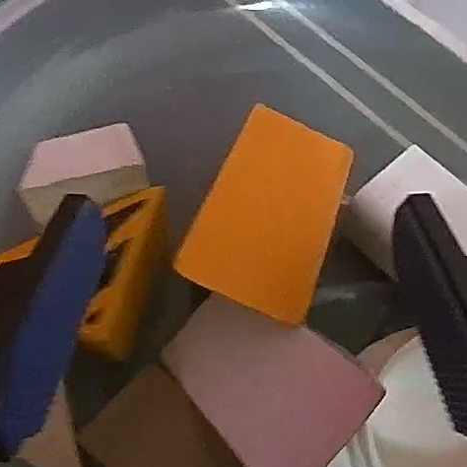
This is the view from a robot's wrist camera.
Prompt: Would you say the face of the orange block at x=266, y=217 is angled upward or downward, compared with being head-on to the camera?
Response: Up.

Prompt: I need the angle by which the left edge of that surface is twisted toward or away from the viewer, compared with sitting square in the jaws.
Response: 13° toward.

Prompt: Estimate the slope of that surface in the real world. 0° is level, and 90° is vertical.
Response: 13°.

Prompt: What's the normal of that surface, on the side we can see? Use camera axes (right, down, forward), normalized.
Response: x=0.22, y=-0.43, z=-0.87

